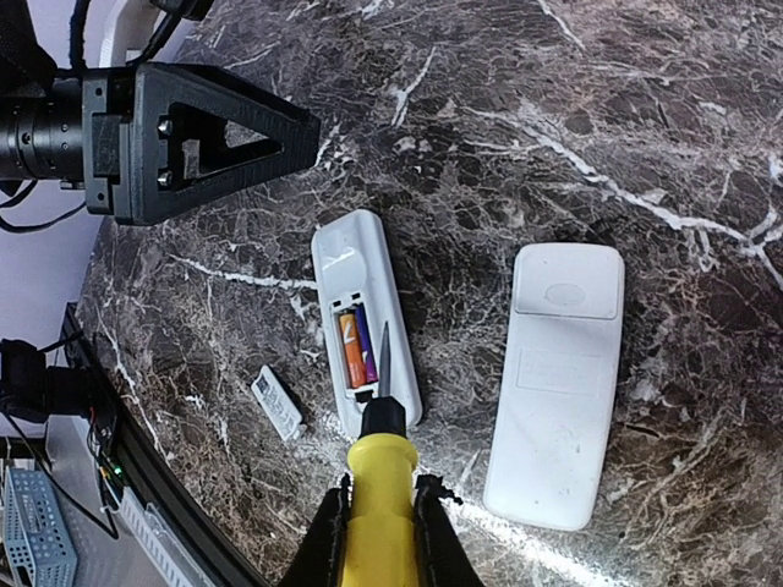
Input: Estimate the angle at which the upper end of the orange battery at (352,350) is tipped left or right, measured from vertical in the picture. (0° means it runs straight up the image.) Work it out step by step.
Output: Ends: upper (345,313); lower (360,387)
Result: left by 11 degrees
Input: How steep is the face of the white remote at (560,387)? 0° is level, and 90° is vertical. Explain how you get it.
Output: Normal (right, down, forward): [-0.51, -0.18, -0.84]
Up: [-0.49, -0.18, -0.85]
Result: 1 degree
